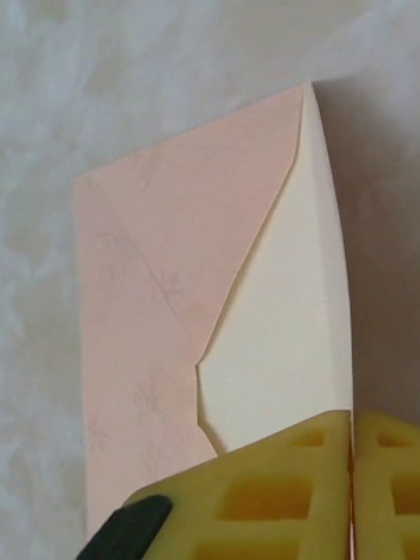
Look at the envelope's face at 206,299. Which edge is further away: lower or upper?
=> The lower edge
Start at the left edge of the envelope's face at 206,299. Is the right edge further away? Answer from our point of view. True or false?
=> False
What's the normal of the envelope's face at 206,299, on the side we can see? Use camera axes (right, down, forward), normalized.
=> x=-0.73, y=0.07, z=-0.68
